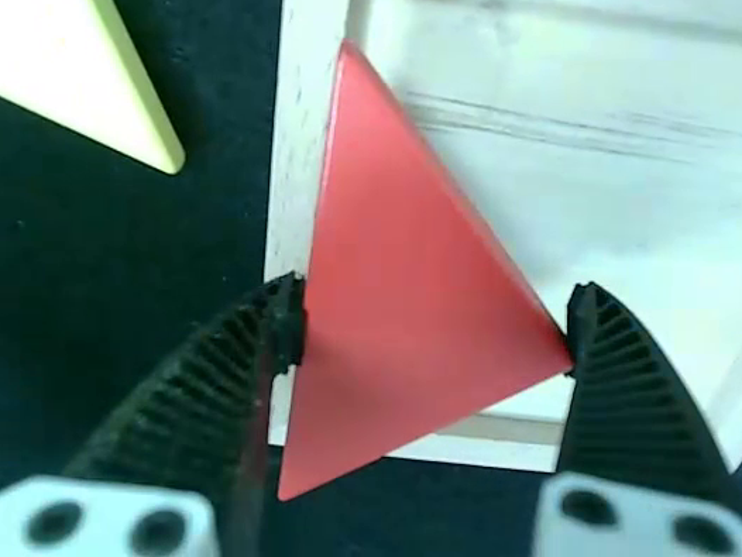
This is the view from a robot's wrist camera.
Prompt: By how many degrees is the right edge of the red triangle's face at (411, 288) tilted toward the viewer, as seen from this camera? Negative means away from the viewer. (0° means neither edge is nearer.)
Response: 3

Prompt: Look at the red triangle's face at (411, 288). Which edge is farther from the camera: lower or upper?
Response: the lower edge

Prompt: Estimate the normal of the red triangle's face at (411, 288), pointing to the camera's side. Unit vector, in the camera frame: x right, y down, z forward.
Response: (-0.10, 0.48, -0.87)

